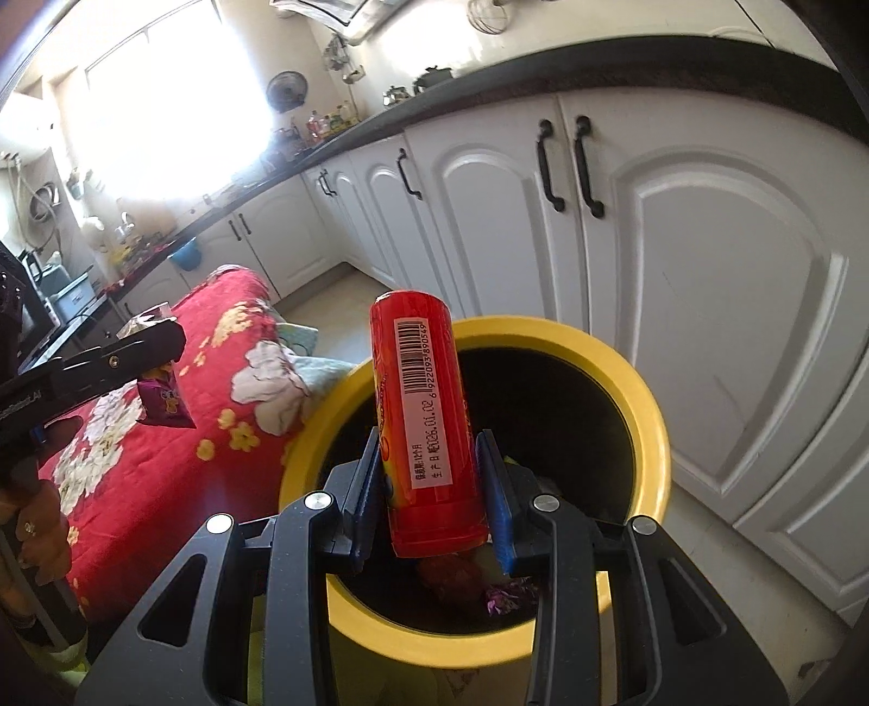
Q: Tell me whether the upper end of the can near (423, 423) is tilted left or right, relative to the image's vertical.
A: Left
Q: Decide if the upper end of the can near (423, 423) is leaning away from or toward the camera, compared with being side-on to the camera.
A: Away from the camera
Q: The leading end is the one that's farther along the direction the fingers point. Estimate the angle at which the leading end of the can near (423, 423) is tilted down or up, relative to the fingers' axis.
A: 52° up
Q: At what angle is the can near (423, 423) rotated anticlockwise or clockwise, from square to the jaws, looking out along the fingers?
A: 11° anticlockwise
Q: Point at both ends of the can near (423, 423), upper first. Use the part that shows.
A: (404, 290) and (444, 554)
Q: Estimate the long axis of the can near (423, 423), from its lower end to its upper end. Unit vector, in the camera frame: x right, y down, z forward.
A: x=-0.15, y=-0.91, z=0.40
